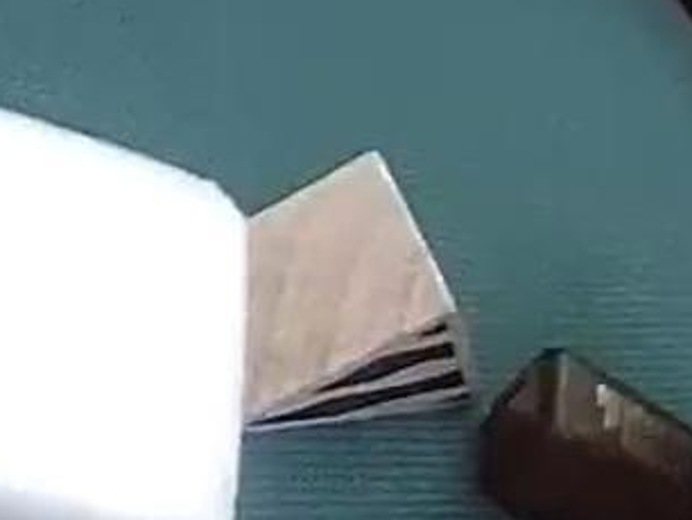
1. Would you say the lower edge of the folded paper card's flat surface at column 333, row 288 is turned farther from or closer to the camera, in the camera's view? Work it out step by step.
Normal (right, down, forward): (-0.17, -0.38, -0.91)
Result: Closer to the camera
